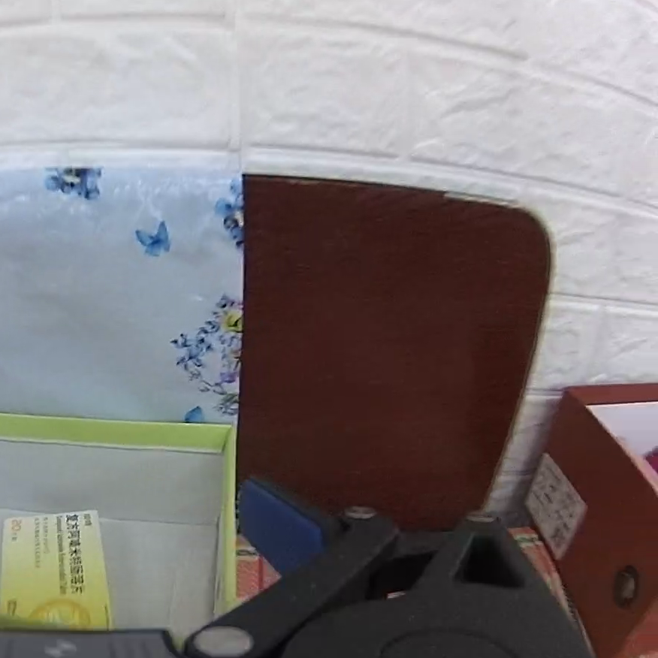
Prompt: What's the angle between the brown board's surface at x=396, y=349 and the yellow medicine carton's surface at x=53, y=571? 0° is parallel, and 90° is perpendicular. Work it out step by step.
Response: Normal (right, down, forward): x=0.21, y=0.37, z=-0.90
Other normal: x=0.12, y=-0.90, z=-0.42
Result: 86°

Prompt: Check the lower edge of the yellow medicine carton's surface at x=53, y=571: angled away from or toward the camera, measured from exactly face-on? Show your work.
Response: Normal (right, down, forward): x=0.12, y=-0.90, z=-0.42
Result: Toward the camera

